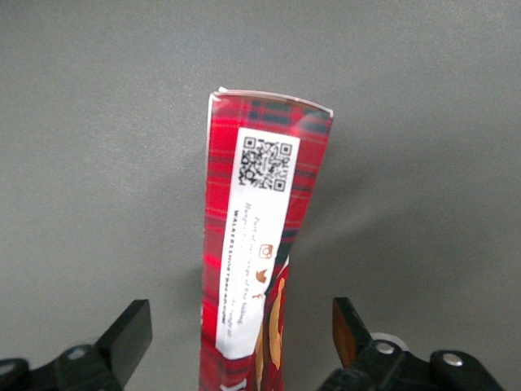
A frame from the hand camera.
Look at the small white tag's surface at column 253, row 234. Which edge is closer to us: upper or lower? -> upper
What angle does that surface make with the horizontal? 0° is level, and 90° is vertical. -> 3 degrees
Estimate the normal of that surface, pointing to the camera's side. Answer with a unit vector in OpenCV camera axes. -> [0.01, 0.19, -0.98]
